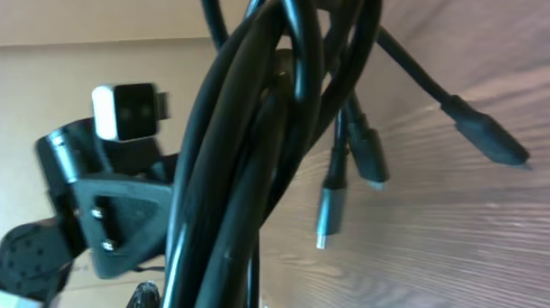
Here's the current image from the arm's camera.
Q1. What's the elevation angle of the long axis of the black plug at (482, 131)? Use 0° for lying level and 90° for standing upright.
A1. 1 deg

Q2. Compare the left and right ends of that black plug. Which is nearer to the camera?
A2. the right end

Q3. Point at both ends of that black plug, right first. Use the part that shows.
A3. (520, 166) and (447, 99)

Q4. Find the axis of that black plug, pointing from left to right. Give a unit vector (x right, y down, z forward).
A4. (0.31, 0.69, -0.65)

